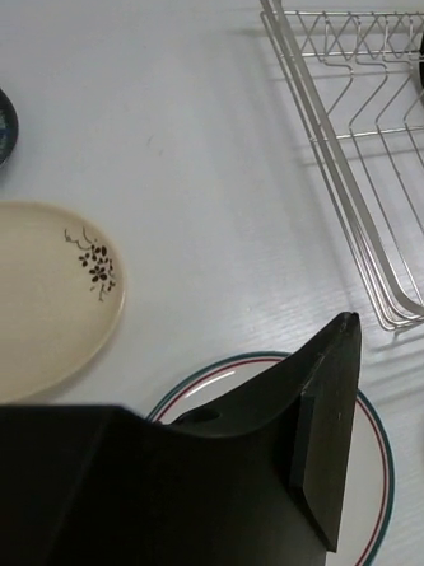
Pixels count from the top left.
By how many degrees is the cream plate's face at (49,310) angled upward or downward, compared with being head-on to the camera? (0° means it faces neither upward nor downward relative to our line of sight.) up by 23°
